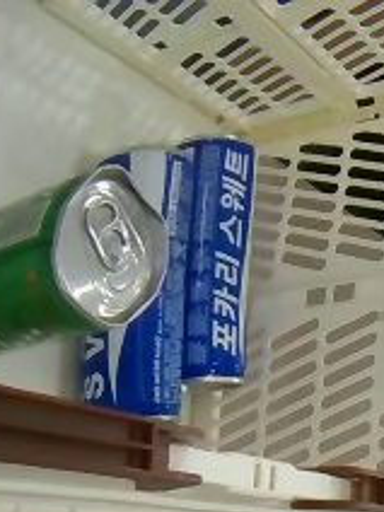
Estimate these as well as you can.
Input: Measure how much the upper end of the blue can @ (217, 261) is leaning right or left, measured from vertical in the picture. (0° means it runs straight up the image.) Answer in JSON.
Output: {"direction": "right", "degrees": 3}
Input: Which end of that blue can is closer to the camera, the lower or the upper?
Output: the lower end
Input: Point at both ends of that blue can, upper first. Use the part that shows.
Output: (228, 135) and (214, 386)
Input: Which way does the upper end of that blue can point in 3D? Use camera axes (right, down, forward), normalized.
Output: [0.02, -0.98, 0.21]
